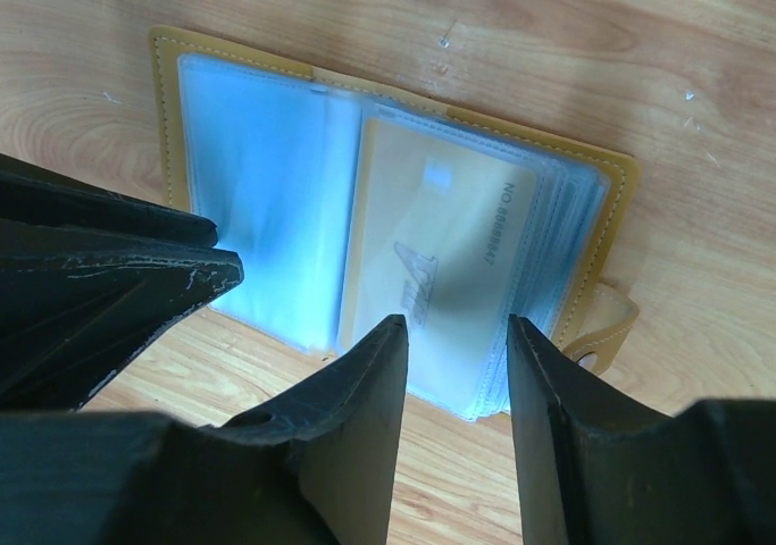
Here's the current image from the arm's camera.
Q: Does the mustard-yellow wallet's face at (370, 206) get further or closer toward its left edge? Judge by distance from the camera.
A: further
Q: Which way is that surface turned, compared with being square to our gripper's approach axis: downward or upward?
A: up
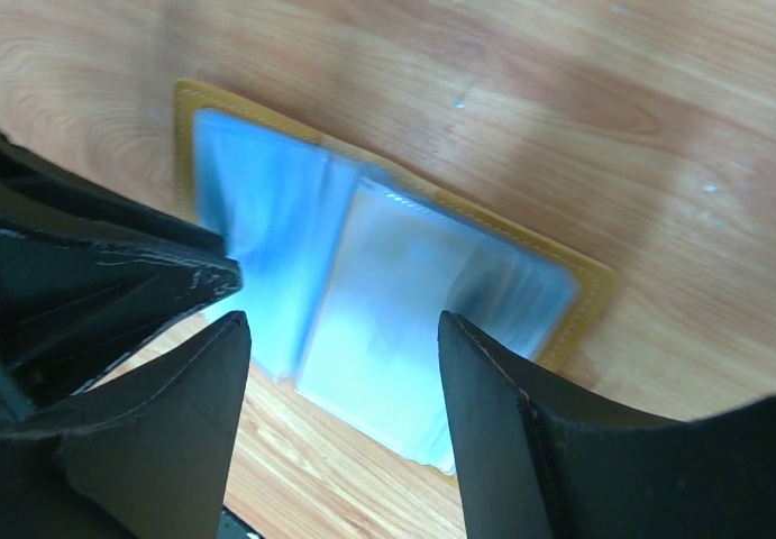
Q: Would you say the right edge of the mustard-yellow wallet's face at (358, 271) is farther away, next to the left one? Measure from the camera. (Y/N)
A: N
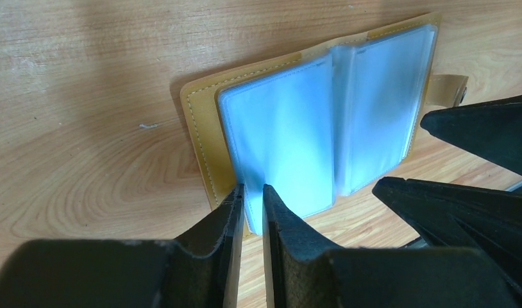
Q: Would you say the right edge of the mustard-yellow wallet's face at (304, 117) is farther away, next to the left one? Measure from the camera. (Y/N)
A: Y
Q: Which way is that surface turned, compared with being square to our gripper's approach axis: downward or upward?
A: up
